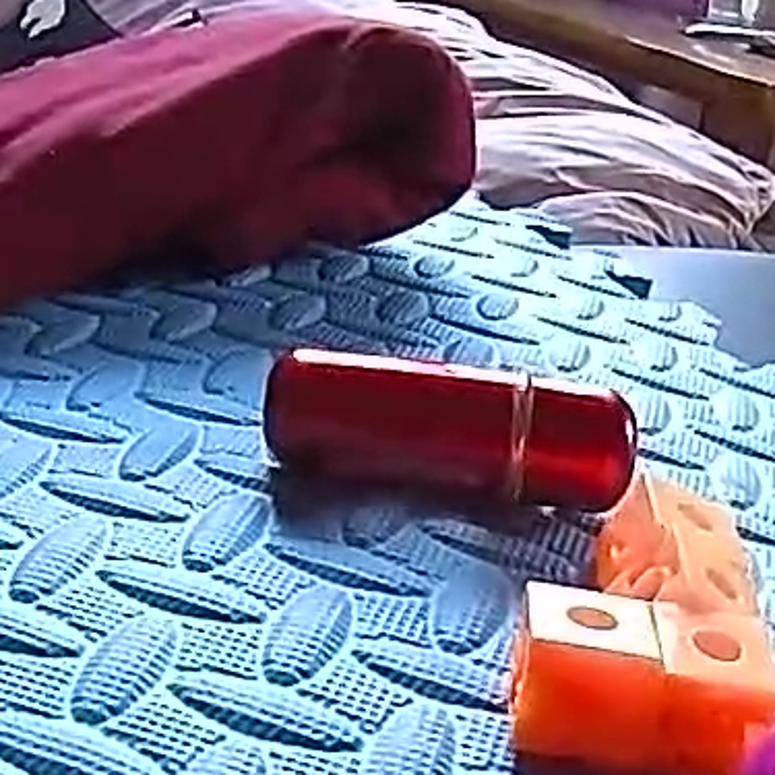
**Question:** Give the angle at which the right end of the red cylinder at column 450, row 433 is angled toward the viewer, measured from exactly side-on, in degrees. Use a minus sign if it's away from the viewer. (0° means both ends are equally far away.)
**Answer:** 3

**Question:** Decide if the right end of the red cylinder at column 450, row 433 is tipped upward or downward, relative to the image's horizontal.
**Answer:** Downward.

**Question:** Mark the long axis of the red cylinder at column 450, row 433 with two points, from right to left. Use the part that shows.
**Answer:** column 634, row 471 and column 265, row 402

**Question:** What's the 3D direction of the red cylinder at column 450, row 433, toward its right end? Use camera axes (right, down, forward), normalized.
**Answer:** [0.98, 0.15, -0.11]

